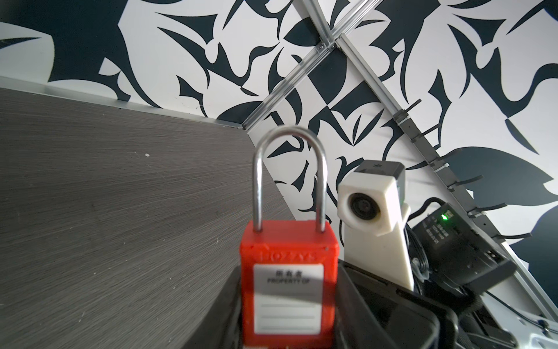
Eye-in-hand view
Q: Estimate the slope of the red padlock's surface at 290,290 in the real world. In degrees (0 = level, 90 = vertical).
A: 72 degrees.
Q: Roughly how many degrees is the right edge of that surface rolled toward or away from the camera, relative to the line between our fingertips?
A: 0 degrees.
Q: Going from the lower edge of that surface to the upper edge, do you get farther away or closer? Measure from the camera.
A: Closer.
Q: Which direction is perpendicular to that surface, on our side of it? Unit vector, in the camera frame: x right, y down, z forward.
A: (-0.03, 0.17, -0.99)
